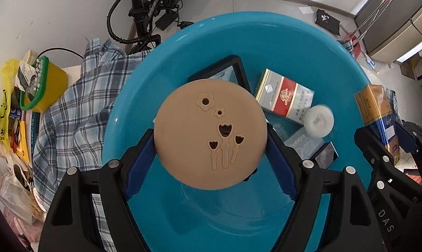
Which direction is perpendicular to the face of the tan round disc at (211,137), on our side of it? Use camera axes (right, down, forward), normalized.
[0.00, -0.23, -0.97]
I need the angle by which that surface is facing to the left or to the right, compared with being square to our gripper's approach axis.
1° left
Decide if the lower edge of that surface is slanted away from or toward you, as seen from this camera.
toward
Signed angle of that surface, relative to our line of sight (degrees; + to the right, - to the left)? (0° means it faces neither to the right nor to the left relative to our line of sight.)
0
